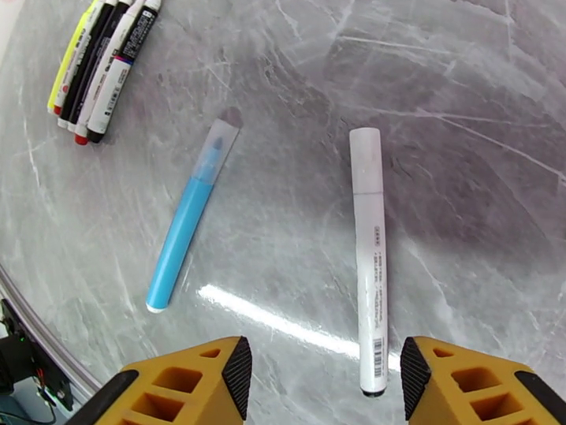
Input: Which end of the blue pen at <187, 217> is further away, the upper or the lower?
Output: The lower end.
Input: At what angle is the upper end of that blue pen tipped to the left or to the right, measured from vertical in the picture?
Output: 21 deg to the right.
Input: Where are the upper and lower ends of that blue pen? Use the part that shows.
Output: <228, 123> and <154, 313>
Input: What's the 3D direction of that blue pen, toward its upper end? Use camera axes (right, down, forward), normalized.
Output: [0.43, -0.87, -0.22]
